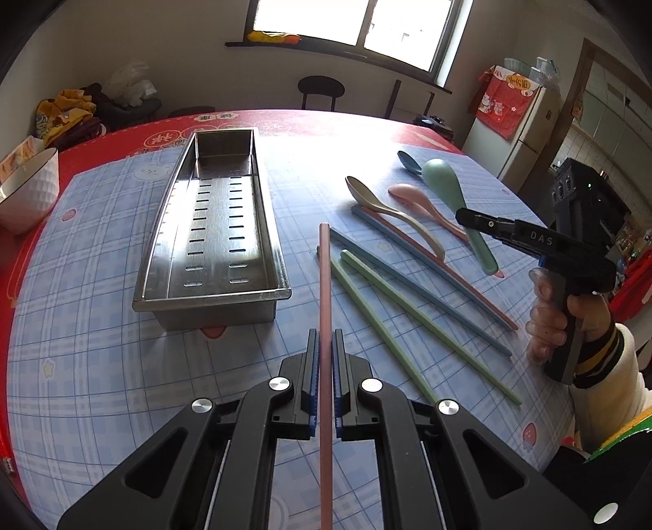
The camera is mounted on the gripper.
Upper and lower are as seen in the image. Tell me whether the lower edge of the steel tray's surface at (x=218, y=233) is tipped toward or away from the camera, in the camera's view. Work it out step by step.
Normal (right, down, forward): (0.19, -0.65, -0.73)
Result: toward
